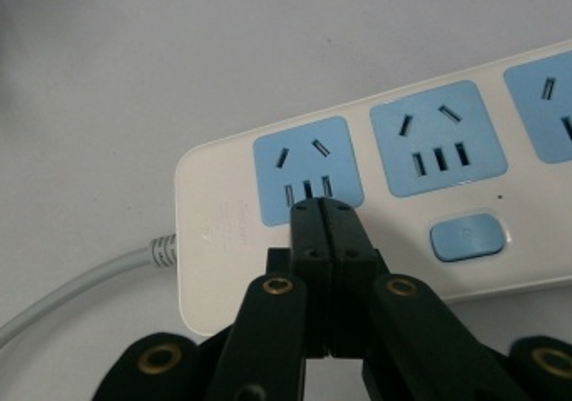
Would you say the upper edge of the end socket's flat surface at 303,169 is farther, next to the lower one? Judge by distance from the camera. Yep.
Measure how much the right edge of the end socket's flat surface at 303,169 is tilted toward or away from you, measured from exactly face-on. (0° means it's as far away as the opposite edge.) Toward by 15 degrees.
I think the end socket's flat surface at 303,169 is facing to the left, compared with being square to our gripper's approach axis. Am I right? Yep.
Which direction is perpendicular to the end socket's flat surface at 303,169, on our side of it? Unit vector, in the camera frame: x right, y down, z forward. (-0.28, -0.31, -0.91)
